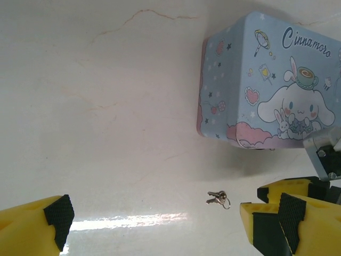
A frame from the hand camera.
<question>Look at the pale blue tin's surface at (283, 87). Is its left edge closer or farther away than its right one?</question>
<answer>closer</answer>
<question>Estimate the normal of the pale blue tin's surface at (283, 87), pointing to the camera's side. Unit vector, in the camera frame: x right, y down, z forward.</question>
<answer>x=0.40, y=0.08, z=-0.91</answer>
